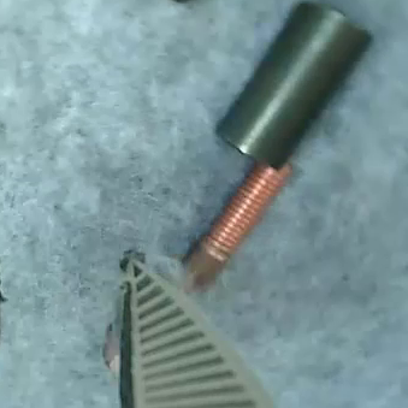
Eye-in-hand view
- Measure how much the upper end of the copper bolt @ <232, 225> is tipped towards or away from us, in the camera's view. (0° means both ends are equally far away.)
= 11° towards
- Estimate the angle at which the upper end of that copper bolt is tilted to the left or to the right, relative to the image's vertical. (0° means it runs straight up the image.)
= 37° right
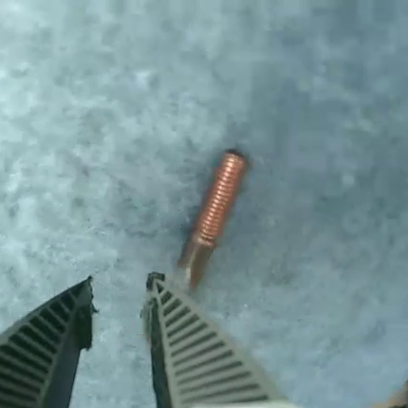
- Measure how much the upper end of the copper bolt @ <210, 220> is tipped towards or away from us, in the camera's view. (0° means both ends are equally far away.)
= 28° towards
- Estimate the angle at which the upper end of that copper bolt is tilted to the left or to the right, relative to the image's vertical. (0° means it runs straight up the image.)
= 22° right
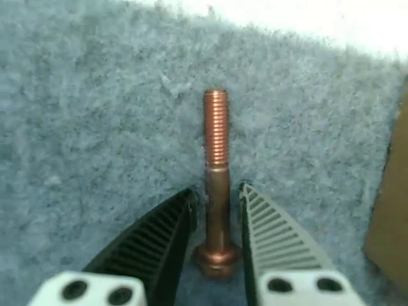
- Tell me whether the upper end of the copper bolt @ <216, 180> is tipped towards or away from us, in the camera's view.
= towards
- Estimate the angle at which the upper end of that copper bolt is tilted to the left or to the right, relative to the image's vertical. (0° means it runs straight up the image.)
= 1° left
